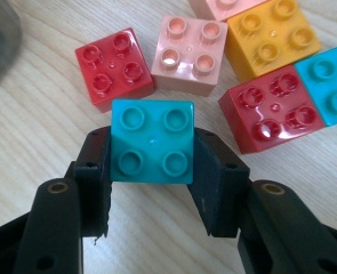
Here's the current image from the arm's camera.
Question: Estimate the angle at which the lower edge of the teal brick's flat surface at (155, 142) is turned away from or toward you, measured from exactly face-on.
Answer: 0 degrees

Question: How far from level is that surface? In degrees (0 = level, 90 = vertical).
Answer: 6 degrees

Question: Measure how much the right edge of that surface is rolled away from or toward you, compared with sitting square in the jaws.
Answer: toward me by 4 degrees

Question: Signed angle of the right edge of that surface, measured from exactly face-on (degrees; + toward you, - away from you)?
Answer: -3

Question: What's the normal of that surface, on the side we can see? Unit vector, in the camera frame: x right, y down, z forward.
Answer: [0.10, -0.03, -0.99]

